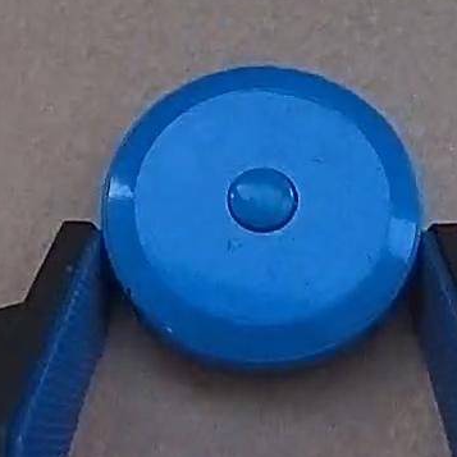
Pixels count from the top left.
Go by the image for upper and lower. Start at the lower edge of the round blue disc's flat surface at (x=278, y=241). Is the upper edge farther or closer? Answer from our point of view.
Farther.

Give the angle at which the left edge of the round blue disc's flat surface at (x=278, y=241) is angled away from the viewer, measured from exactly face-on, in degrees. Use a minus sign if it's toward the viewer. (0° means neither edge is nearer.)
1

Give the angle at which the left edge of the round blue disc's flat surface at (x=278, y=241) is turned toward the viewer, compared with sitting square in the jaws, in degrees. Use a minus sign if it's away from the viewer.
-2

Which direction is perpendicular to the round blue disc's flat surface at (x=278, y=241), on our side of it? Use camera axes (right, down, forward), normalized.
[-0.07, -0.35, -0.93]

